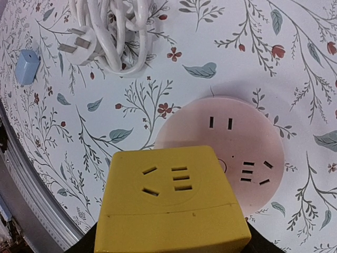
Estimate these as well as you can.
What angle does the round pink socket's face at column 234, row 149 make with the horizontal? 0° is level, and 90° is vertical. 0 deg.
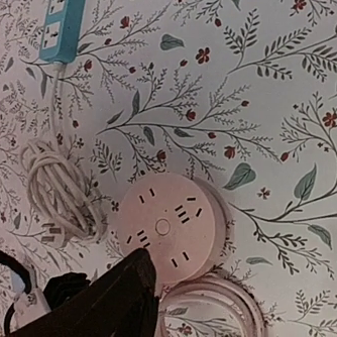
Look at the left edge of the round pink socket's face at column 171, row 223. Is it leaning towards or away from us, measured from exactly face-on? Away.
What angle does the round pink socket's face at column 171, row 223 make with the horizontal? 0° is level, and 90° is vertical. 3 deg.
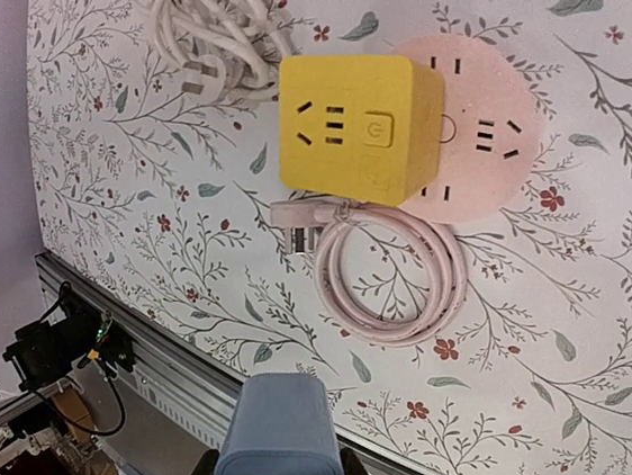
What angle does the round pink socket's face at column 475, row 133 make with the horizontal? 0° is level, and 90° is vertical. 0 deg.
